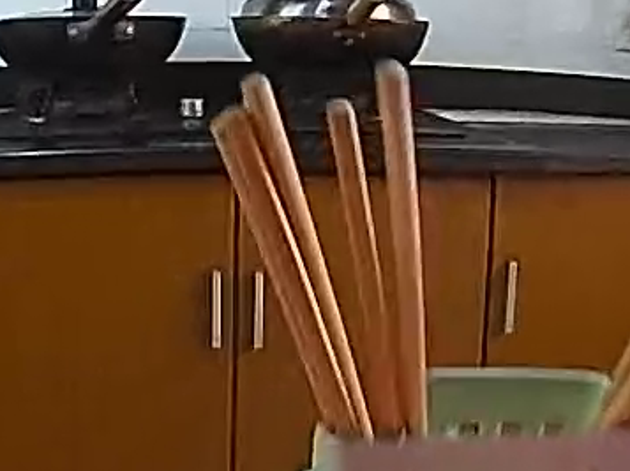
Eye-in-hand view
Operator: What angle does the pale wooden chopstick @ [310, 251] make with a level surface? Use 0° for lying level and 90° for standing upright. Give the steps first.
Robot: Ends: upper [250, 73]; lower [364, 431]
Axis, lower to upper (right, down, forward): (-0.25, -0.82, -0.51)
Up: (0.04, -0.99, -0.16)
Result: 62 degrees
